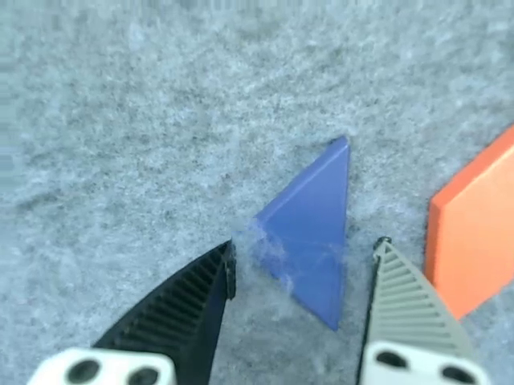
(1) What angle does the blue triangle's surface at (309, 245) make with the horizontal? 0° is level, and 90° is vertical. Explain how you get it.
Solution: Normal (right, down, forward): x=-0.07, y=0.38, z=-0.92
Up: x=-0.07, y=0.34, z=-0.94
Result: 3 deg.
